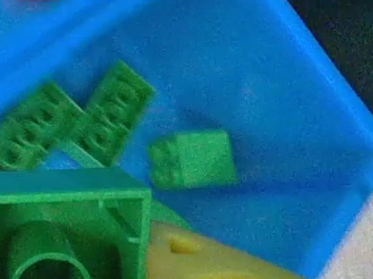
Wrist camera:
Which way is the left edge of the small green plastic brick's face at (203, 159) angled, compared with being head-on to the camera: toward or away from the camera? toward the camera
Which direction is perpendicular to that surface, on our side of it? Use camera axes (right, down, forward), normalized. x=0.59, y=-0.15, z=-0.79
